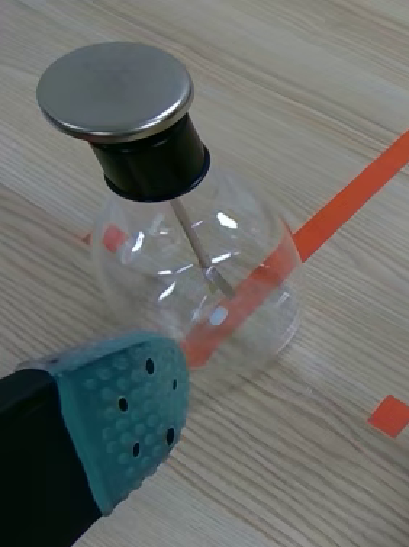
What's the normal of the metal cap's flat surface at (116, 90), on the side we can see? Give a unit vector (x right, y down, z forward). [-0.28, -0.57, -0.77]
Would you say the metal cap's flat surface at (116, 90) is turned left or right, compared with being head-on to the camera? Left
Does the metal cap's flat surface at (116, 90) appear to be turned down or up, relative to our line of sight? Up
